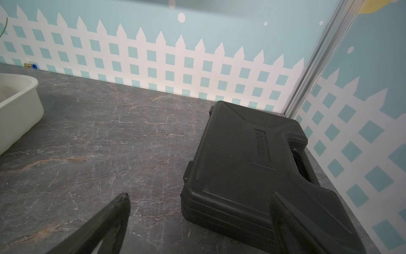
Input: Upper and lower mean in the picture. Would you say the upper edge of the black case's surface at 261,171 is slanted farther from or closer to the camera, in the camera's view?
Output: farther
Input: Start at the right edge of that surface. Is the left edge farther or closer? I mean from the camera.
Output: closer
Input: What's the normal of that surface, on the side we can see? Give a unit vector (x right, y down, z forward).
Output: x=0.16, y=-0.79, z=-0.60
